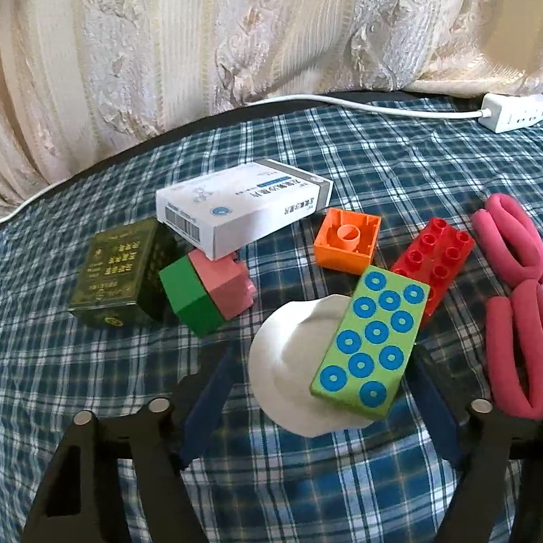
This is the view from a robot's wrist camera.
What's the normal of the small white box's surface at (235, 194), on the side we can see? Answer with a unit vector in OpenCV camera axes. (0.05, -0.78, -0.63)
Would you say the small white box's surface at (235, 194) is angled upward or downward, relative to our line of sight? up
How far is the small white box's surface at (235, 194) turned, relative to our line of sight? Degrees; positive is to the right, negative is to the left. 0
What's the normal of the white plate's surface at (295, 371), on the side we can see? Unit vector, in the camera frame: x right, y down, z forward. (-0.23, -0.57, -0.79)
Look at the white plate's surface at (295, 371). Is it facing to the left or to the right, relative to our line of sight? left
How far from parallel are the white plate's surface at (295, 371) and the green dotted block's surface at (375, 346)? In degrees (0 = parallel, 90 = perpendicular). 2 deg
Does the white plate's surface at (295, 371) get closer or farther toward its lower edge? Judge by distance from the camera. closer
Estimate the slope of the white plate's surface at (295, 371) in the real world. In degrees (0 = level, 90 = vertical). 2 deg
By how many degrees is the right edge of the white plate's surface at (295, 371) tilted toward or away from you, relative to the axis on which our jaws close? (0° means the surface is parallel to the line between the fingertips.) toward by 6 deg
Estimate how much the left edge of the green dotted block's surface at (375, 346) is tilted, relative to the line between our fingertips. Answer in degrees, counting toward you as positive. -4
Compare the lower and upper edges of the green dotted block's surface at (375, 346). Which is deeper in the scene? upper
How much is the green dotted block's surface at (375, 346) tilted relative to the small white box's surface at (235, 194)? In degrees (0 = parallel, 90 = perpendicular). 21 deg
